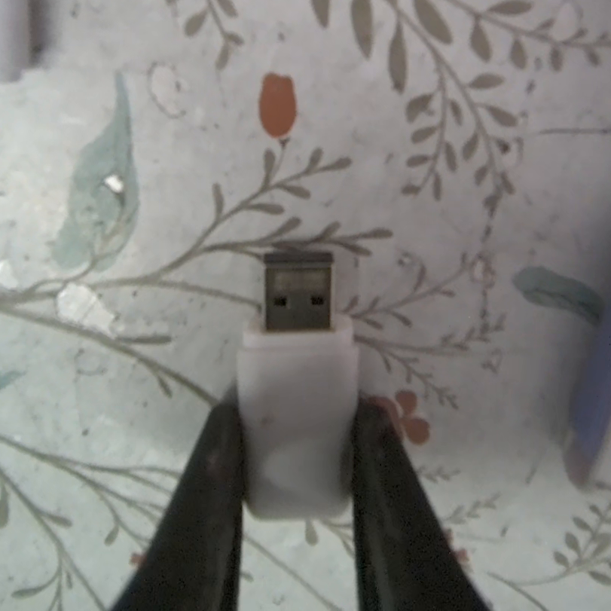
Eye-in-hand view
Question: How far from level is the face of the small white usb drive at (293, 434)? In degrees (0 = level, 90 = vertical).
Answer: 3 degrees

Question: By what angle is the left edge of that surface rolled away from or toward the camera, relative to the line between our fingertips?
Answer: Toward the camera by 3 degrees

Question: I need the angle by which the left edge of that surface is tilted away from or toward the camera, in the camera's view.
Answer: Toward the camera by 3 degrees

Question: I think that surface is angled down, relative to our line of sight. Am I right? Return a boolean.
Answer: True

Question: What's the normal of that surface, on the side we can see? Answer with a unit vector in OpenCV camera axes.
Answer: [0.05, 0.50, -0.87]

